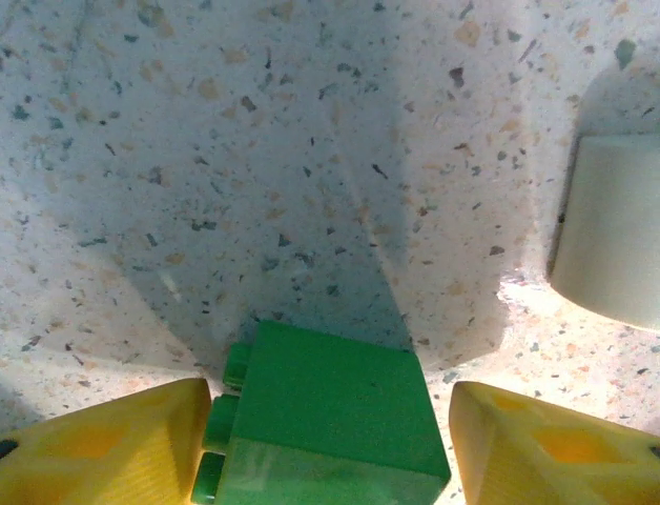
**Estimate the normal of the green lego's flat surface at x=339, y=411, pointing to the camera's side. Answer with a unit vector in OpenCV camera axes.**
x=0.26, y=-0.83, z=-0.50

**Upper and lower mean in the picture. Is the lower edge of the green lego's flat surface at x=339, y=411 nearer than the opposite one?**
yep

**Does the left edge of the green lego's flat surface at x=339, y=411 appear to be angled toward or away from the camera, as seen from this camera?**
toward the camera

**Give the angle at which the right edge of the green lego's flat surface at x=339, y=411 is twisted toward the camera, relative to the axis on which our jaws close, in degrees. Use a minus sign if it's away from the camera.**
-15

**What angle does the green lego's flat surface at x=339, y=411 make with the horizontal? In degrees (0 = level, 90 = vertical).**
86°

